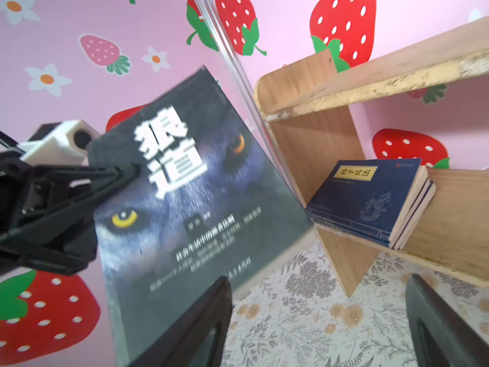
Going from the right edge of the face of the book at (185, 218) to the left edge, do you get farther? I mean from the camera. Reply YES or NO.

YES

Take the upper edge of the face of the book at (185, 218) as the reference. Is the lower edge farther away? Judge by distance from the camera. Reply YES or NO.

NO

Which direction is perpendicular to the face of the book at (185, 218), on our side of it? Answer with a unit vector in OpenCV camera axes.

[-0.39, -0.38, -0.84]

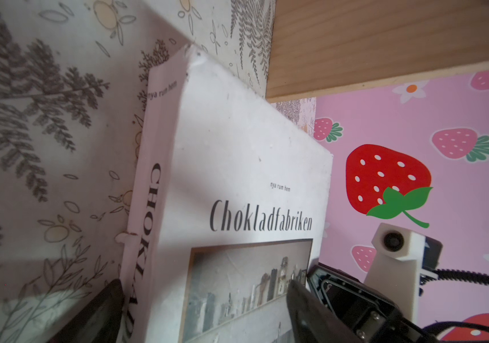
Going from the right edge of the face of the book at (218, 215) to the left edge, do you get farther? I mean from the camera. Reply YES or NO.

NO

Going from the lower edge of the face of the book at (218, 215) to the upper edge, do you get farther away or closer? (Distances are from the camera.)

Closer.

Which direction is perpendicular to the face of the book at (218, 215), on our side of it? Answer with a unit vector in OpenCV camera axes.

[0.78, 0.08, -0.62]

